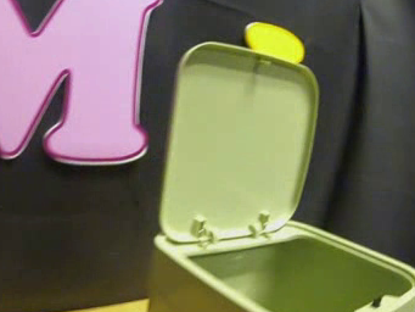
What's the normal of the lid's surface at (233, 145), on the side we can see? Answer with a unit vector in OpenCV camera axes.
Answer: x=0.59, y=0.14, z=-0.80
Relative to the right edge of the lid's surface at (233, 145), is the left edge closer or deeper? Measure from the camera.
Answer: Closer
